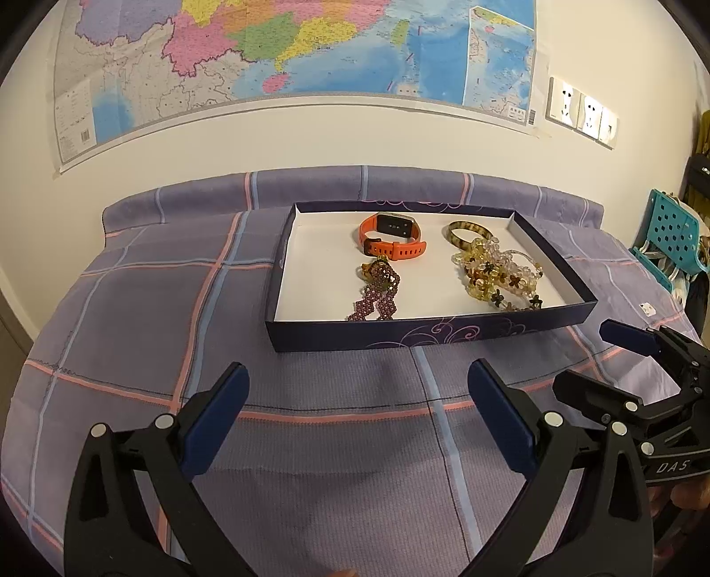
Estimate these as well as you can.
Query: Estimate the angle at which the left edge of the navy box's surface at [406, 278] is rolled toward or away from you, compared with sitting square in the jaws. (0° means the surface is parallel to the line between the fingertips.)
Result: toward by 1°
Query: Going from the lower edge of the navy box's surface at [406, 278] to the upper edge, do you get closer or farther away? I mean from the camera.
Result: farther away
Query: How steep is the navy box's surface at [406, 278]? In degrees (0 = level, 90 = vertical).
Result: 1°
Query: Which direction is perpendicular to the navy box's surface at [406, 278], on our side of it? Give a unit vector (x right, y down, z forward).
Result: (0.03, -0.74, -0.68)
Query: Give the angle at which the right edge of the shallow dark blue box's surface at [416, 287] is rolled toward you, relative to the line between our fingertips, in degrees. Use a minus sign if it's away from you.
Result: -2
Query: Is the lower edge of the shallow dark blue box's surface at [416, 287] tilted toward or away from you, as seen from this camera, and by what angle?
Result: toward by 49°
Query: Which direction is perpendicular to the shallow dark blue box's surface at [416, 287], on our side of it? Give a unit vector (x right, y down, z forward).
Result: (0.03, -0.74, -0.68)
